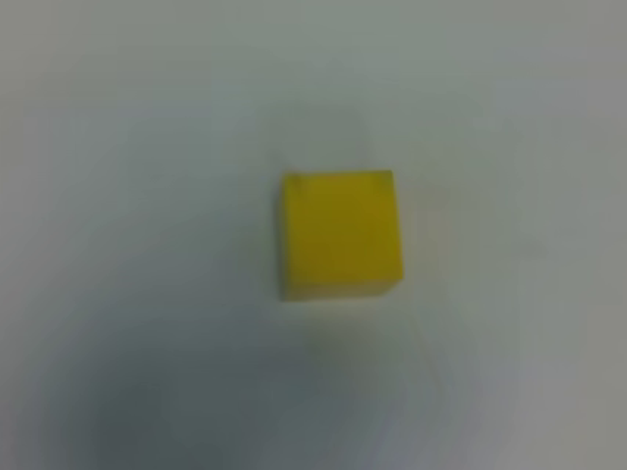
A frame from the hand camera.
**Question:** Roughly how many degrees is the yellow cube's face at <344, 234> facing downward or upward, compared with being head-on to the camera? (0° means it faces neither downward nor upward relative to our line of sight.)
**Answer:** up by 15°

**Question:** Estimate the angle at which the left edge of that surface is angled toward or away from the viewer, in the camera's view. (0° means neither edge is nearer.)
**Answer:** toward by 9°

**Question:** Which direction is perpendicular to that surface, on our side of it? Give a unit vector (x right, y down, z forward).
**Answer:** x=0.11, y=-0.26, z=-0.96

